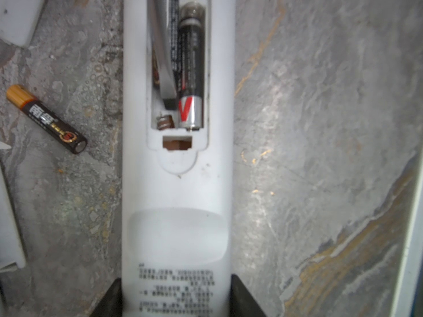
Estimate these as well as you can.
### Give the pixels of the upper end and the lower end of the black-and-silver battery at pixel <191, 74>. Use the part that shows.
<192, 2> and <190, 130>

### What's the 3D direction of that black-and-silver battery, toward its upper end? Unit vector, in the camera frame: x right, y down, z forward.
x=0.00, y=-1.00, z=0.08

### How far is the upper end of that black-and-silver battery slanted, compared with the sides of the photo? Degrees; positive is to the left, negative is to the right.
-1

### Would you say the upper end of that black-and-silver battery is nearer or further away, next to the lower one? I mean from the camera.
further away

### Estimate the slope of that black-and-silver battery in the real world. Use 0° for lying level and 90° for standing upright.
4 deg

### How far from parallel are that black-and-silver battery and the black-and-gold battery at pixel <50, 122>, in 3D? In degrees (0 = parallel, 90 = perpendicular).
53 deg

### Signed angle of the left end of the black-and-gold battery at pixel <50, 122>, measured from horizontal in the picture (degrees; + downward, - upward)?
-39

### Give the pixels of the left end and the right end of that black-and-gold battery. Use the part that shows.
<8, 88> and <83, 149>

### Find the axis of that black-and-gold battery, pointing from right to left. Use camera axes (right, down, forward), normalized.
x=-0.78, y=-0.61, z=-0.09

